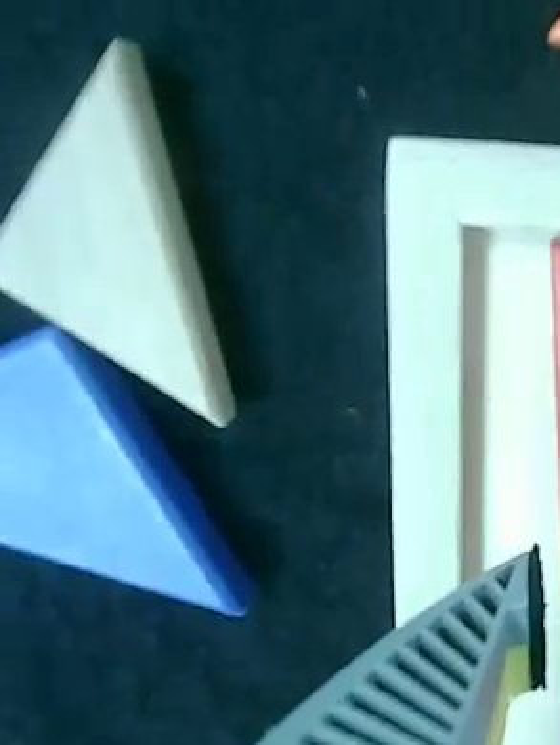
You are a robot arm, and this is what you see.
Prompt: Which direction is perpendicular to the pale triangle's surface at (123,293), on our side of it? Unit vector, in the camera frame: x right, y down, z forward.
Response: (-0.26, 0.25, -0.93)

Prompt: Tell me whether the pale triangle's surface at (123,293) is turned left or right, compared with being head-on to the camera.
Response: left

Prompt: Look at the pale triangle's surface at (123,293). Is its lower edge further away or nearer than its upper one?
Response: further away

